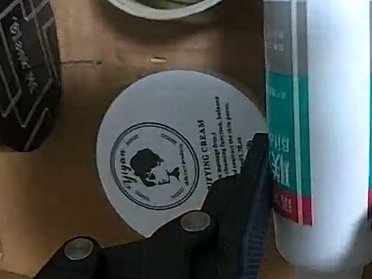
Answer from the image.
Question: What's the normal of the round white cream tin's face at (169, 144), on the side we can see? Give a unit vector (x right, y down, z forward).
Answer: x=-0.17, y=0.23, z=-0.96

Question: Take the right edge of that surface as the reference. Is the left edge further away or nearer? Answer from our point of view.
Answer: Further away.

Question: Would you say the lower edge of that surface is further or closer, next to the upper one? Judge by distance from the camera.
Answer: Further.

